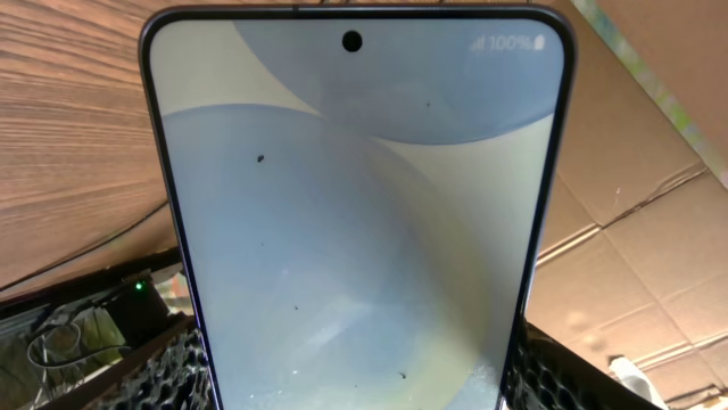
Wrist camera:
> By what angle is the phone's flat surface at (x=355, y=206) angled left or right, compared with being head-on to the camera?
3° left
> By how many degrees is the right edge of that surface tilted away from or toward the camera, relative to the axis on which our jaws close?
1° toward the camera
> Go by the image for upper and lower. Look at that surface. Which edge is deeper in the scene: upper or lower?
the lower edge
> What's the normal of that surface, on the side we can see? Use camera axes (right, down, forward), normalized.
x=-0.03, y=0.37, z=-0.93
